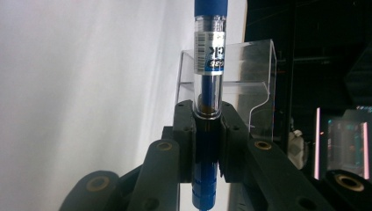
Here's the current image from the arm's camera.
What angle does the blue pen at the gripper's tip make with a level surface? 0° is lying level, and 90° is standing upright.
5 degrees
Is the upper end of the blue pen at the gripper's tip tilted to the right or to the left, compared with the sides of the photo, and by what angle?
2 degrees to the right
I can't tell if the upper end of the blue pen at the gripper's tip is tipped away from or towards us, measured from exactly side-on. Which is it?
towards us
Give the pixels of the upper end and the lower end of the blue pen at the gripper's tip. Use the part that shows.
(210, 0) and (205, 210)
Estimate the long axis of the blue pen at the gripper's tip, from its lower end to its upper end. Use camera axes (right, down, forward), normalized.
[0.00, -0.96, -0.26]
